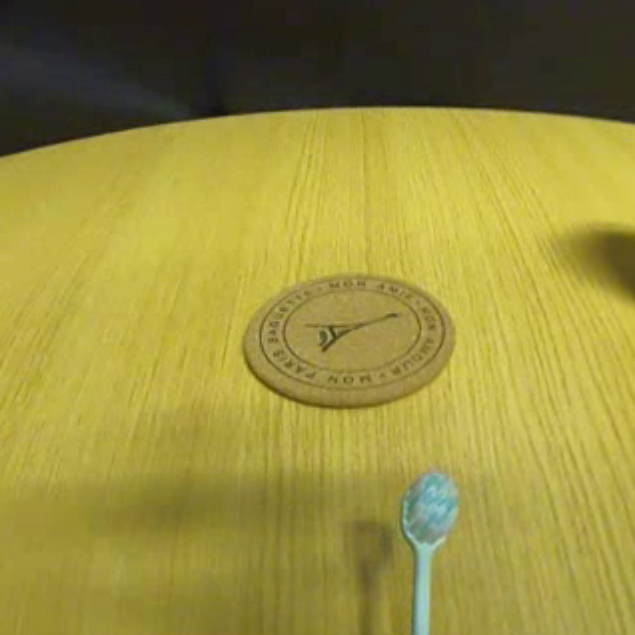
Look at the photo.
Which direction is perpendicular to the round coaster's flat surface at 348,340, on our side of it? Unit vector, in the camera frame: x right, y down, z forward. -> [-0.05, -0.78, -0.62]
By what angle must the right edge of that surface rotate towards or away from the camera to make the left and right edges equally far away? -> turn it 1° away from the camera
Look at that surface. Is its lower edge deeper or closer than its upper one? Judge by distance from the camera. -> closer
